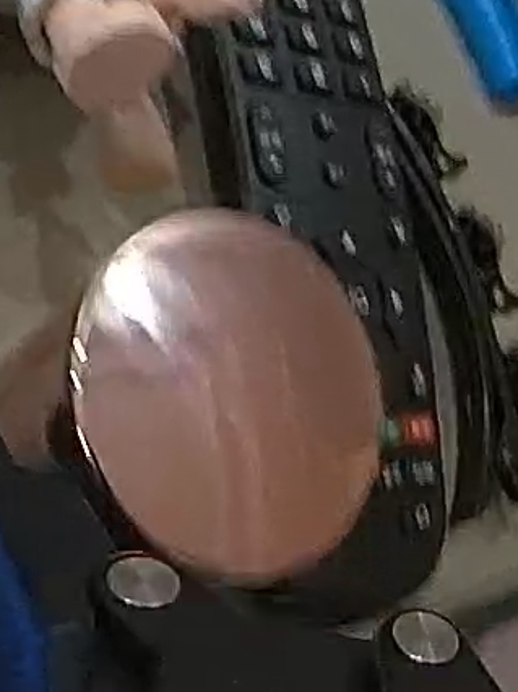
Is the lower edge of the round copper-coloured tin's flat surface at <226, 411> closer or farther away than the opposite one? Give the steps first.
Normal (right, down, forward): [0.53, -0.31, -0.79]
Result: Closer
